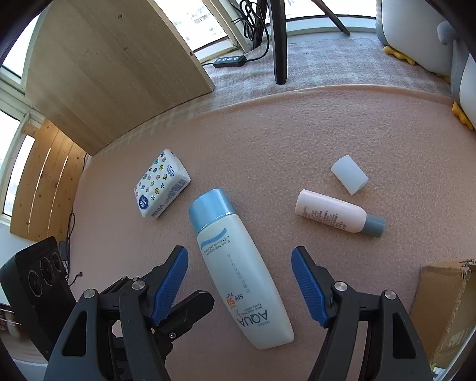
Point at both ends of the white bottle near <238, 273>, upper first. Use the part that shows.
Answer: <201, 194> and <278, 348>
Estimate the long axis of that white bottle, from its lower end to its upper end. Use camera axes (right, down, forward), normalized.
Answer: [-0.43, -0.79, 0.44]
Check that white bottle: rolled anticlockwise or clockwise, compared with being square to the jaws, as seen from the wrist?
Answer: Anticlockwise
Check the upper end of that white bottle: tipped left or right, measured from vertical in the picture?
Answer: Left
